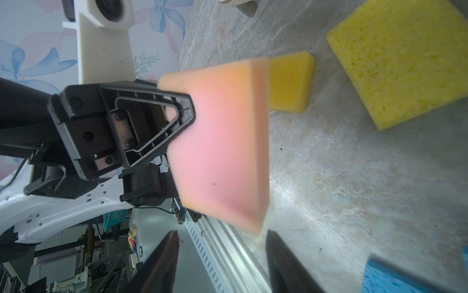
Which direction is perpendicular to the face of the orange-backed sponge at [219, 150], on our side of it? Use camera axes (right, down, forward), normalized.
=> (-0.40, 0.35, -0.85)
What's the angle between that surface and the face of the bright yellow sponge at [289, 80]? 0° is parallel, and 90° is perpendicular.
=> 27°
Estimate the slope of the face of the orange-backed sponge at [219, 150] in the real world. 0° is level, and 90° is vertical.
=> 30°
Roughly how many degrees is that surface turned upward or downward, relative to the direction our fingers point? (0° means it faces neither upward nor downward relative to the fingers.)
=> 4° upward
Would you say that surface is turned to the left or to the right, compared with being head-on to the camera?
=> To the left
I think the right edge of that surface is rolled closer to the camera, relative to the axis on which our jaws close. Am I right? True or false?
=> True
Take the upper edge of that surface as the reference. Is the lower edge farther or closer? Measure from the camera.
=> Farther
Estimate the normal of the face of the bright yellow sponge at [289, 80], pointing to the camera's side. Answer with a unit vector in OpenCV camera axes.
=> (-0.66, -0.04, -0.75)
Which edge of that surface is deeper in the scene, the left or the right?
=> The left edge
